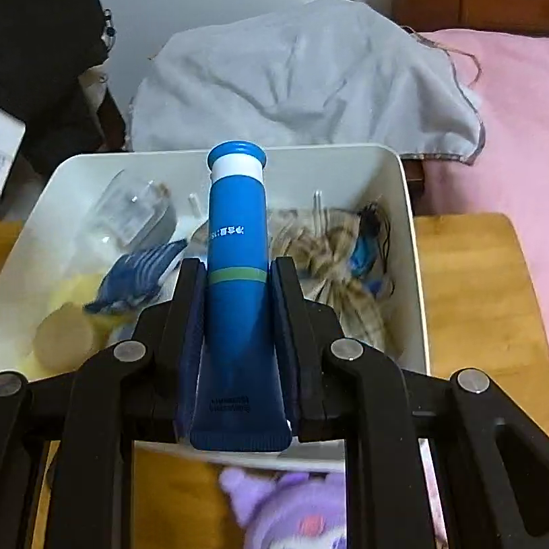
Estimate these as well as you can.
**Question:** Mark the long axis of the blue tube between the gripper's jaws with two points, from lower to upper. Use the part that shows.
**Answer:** x=237, y=452 and x=238, y=141

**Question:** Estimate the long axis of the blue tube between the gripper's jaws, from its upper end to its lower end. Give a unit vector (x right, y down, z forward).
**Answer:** (0.05, 0.87, -0.49)

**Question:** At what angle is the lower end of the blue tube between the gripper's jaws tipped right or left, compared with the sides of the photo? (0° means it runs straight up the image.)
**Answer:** 0°

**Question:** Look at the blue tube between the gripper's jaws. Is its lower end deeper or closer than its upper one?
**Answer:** closer

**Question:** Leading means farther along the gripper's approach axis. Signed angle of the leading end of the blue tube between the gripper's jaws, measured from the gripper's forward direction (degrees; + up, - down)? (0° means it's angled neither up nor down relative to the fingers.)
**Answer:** 31

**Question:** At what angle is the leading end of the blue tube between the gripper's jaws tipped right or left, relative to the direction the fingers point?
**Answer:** 0°

